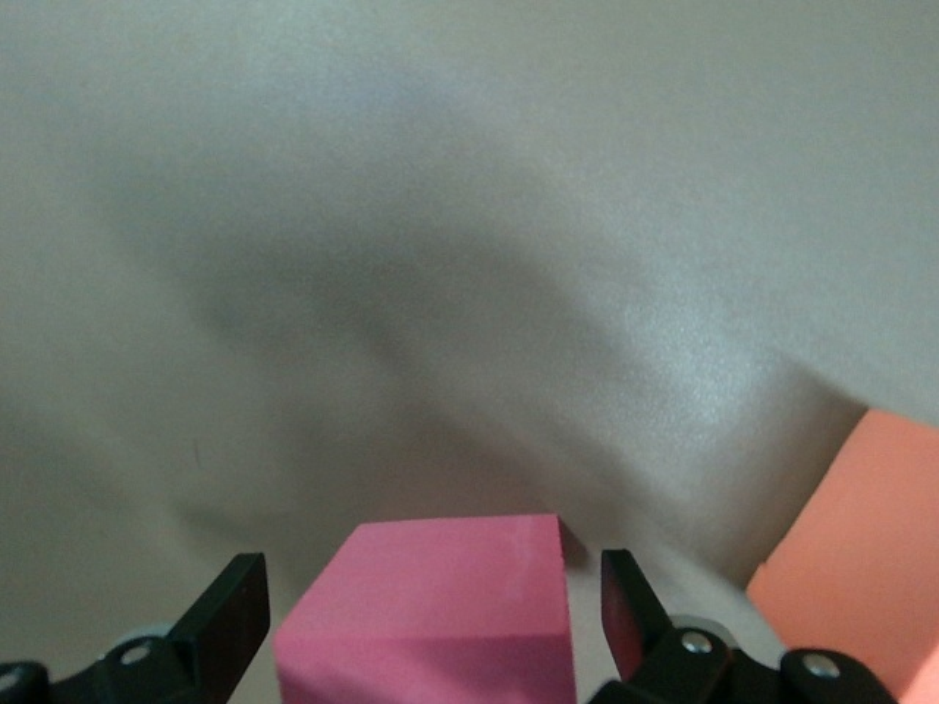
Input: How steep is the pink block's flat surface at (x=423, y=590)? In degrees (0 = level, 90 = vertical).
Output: 90 degrees
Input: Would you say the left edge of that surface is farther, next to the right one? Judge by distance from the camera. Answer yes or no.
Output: Yes
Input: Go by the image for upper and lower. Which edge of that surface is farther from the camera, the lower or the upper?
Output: The upper edge
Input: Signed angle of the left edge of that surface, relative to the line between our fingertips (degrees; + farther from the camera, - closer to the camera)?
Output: 5
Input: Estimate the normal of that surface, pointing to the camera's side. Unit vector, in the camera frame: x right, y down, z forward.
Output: [-0.10, -0.99, -0.09]
